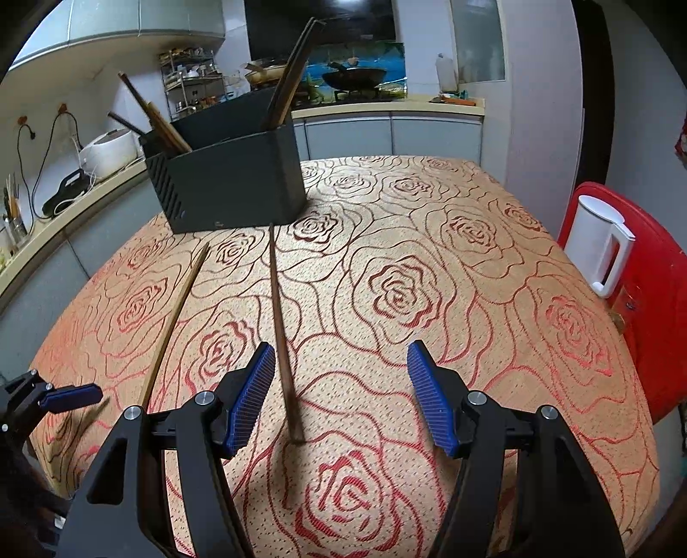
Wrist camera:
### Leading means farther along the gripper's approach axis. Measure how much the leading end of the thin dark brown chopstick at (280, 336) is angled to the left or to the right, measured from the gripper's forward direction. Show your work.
Ends: upper (270, 224); lower (299, 445)
Axis, lower to upper (right, down, forward): x=-0.26, y=-0.60, z=0.75
Fingers: x=-0.01, y=-0.25, z=0.97
Result: 16 deg left

